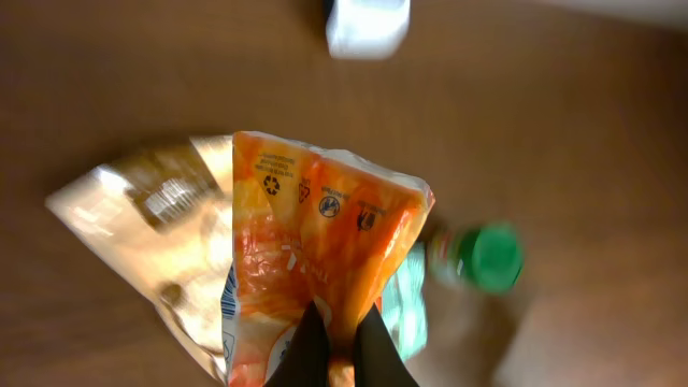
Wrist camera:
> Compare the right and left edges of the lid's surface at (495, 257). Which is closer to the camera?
The left edge
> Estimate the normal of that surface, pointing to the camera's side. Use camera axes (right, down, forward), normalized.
(0.35, -0.16, -0.92)
